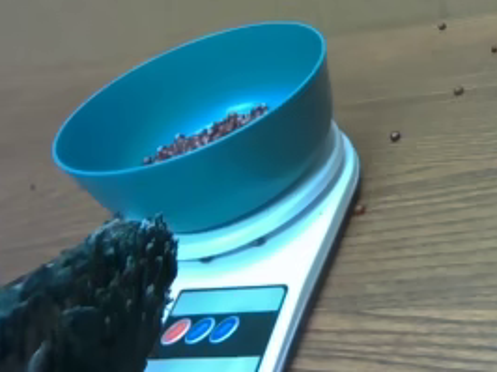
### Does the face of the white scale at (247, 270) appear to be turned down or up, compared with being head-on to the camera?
up

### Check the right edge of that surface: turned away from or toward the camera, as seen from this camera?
toward the camera

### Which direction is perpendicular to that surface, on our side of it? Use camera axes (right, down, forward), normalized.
x=-0.38, y=-0.72, z=-0.58

